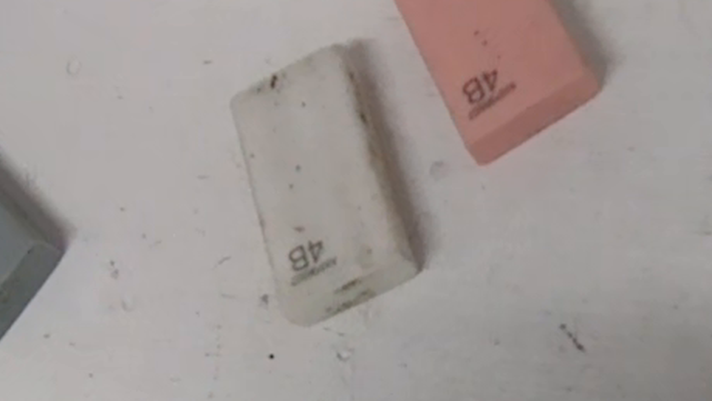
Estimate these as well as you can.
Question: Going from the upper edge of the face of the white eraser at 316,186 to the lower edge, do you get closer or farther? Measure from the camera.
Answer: Closer

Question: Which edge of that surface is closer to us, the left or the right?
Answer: The right edge

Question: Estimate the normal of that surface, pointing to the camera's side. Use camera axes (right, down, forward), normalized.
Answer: x=-0.40, y=-0.37, z=-0.84

